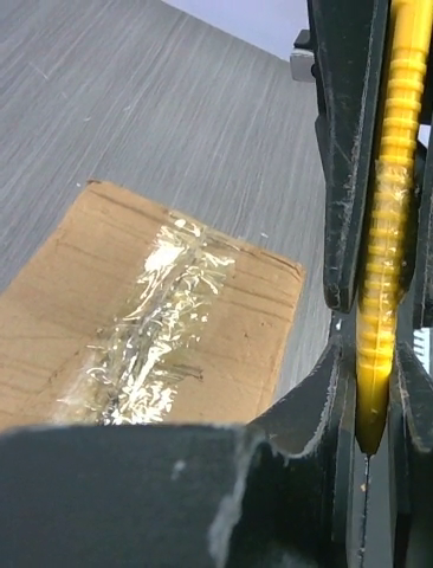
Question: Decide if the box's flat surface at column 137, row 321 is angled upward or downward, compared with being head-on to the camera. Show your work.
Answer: Normal (right, down, forward): (0.17, -0.49, -0.85)
Result: Up.

